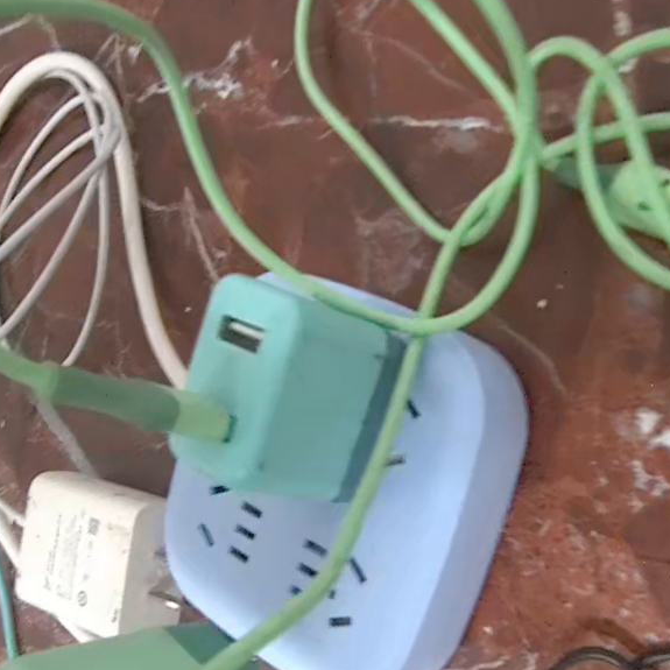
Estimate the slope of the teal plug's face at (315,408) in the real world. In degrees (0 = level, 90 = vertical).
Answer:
90 deg
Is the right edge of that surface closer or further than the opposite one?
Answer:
further
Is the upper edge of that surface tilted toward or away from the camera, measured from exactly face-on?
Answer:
toward
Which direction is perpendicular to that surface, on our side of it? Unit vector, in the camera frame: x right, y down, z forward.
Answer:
x=0.72, y=0.26, z=-0.65
